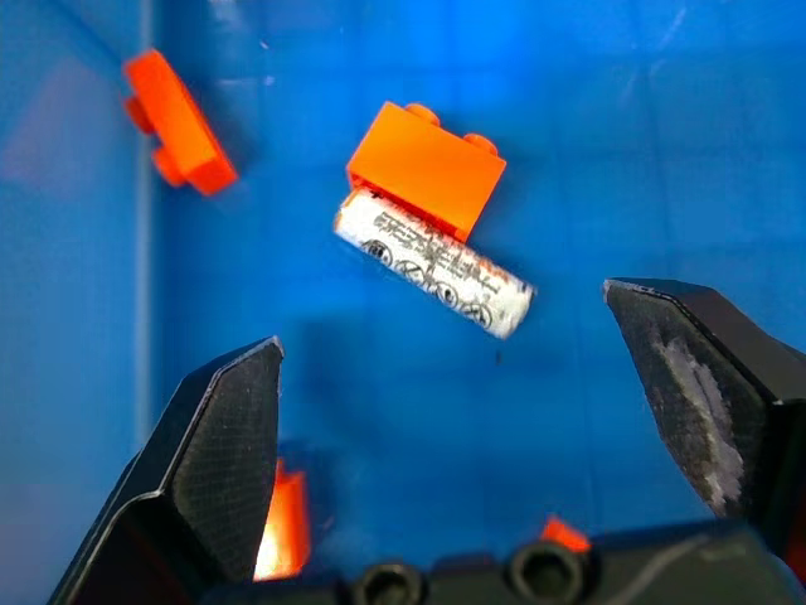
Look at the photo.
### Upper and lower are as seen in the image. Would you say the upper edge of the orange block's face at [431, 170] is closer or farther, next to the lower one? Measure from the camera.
Farther

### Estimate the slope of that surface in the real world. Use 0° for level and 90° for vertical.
4 degrees

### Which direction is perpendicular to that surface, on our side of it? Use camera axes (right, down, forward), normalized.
[0.03, -0.15, -0.99]

